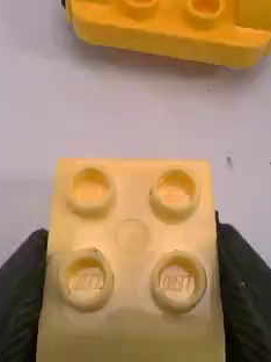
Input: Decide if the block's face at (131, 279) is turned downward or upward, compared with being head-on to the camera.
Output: upward
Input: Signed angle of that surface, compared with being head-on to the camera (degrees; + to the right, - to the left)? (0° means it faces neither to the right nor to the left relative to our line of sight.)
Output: 1
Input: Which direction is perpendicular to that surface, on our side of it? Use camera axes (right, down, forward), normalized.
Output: [0.02, -0.34, -0.94]
